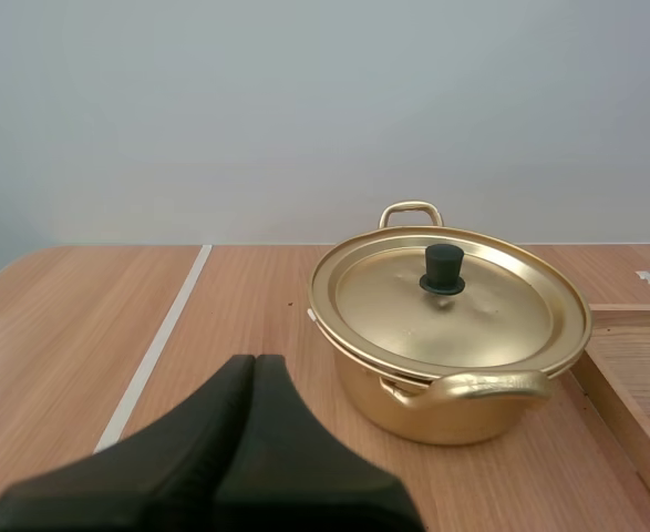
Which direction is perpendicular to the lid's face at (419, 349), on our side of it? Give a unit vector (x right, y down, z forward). (-0.02, -0.87, -0.50)
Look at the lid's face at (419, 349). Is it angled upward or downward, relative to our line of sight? Upward.
